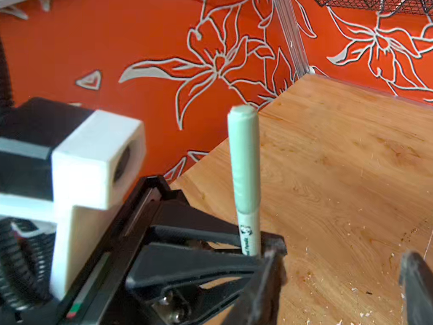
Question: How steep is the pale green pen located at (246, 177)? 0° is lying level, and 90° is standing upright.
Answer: 71 deg

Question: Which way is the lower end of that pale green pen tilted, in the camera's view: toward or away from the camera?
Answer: Away from the camera

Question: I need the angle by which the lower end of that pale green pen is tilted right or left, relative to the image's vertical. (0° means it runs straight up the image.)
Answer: Right by 3 deg

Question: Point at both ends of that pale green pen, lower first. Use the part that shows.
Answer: (251, 257) and (242, 105)

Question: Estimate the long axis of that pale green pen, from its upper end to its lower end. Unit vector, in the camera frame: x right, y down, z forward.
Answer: x=0.12, y=0.73, z=0.67

